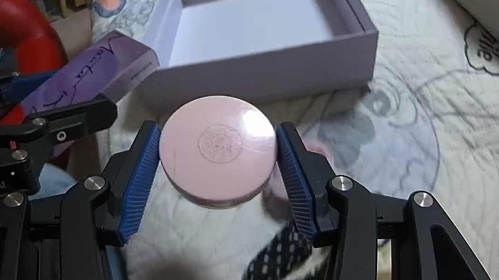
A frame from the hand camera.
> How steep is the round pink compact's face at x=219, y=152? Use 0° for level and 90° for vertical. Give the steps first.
Normal (right, down, forward): [0.01, -0.42, -0.91]
Up: [-0.11, -0.45, -0.88]
Result: 7 degrees.
